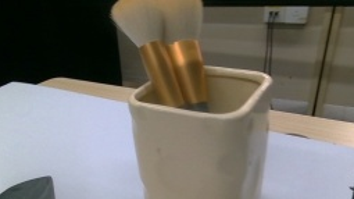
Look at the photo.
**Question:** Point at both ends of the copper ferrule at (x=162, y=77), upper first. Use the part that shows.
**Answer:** (x=148, y=42) and (x=175, y=109)

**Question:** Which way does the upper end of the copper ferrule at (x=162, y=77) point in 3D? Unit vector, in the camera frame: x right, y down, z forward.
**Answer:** [-0.37, -0.91, -0.19]

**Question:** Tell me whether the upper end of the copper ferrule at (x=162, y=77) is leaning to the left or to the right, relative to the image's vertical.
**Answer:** left

